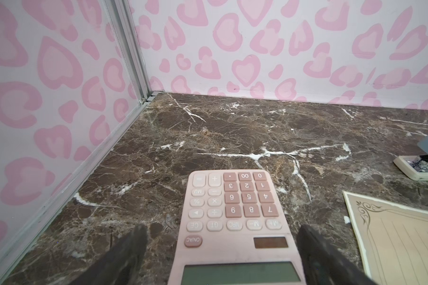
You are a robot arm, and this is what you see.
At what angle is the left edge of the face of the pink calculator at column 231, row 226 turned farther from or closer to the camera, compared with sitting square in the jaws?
closer by 1°
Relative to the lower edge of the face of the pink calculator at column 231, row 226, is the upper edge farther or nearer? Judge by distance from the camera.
farther
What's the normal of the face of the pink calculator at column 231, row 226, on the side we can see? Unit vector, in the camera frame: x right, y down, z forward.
x=-0.01, y=-0.83, z=-0.56
